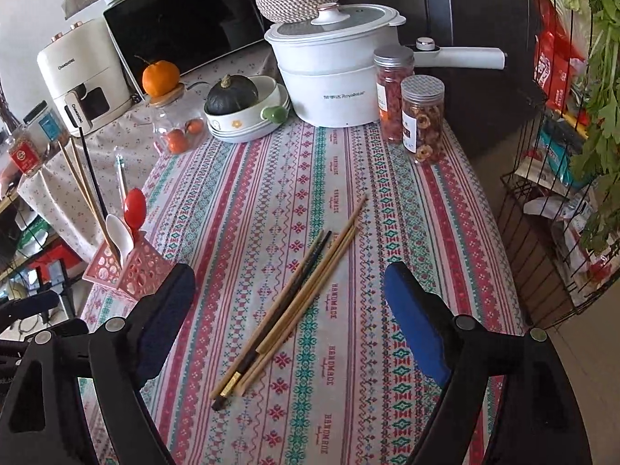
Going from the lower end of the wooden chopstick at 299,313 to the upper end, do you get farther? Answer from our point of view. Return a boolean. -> True
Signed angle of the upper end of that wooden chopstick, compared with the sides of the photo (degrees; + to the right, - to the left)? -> 36
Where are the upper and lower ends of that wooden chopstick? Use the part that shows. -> 356,227 and 236,394
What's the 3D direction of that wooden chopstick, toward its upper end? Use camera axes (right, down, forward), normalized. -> [0.54, -0.74, 0.41]
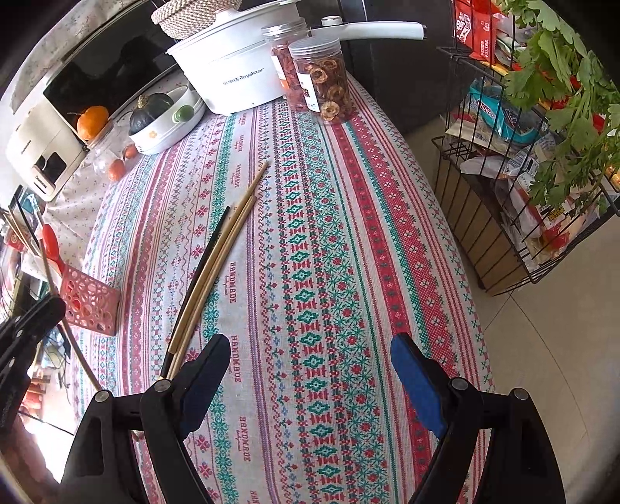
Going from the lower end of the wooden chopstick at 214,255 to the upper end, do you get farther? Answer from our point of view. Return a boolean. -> True
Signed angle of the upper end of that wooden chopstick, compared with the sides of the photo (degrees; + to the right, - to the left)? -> 27
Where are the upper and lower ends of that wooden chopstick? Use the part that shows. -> 268,162 and 171,353
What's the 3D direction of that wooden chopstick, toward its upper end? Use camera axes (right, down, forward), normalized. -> [0.36, -0.86, 0.37]
